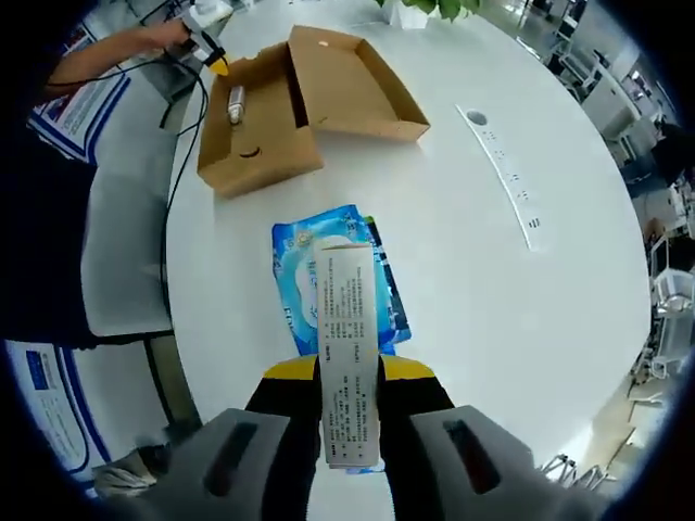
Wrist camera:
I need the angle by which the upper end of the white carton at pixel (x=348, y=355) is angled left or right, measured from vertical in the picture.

2 deg left

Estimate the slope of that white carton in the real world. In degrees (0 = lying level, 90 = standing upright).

6 deg

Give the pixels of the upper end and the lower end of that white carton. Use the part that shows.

(x=345, y=236) and (x=352, y=470)

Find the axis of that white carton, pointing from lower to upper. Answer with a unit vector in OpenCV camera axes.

(-0.03, -0.96, 0.28)

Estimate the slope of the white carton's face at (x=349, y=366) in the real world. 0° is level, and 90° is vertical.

7 deg

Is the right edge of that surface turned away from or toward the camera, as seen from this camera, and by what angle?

4 deg toward

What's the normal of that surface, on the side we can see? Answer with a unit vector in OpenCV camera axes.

(-0.07, -0.29, -0.95)

